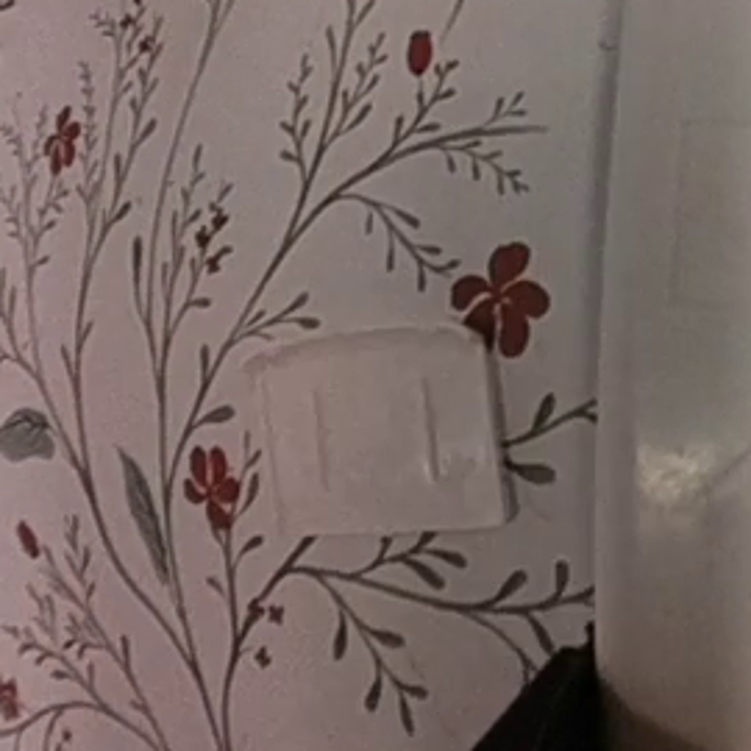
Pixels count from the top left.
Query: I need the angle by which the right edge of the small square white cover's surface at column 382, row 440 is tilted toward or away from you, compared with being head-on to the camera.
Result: 33 degrees toward.
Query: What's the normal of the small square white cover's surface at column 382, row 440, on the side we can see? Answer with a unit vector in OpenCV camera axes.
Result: [-0.55, 0.00, -0.84]
